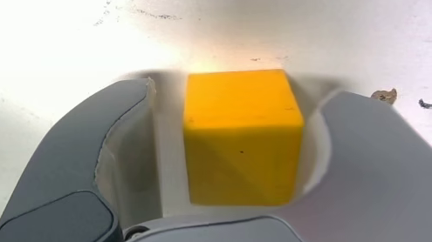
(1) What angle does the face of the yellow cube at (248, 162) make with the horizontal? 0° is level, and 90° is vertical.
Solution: 3°
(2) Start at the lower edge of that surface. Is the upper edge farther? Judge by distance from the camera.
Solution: no
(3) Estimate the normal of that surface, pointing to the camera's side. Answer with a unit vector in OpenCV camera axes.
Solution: (0.01, 0.51, -0.86)
